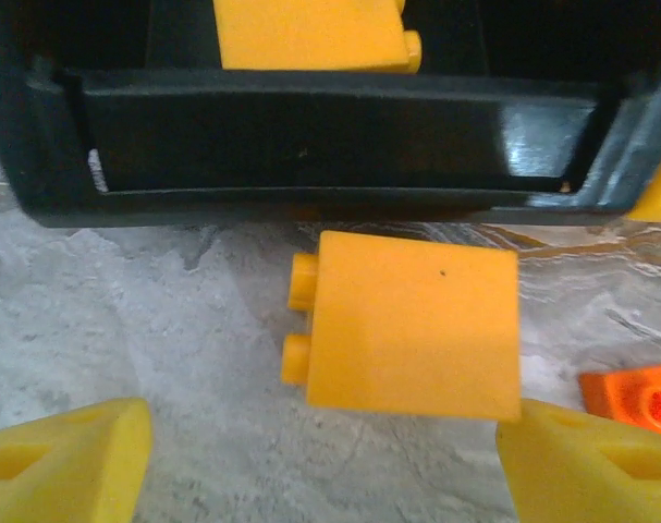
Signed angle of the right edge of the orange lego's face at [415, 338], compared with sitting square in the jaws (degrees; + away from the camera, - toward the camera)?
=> 7
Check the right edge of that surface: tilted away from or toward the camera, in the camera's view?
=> Away
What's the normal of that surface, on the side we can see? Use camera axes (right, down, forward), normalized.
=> x=0.13, y=-0.25, z=-0.96
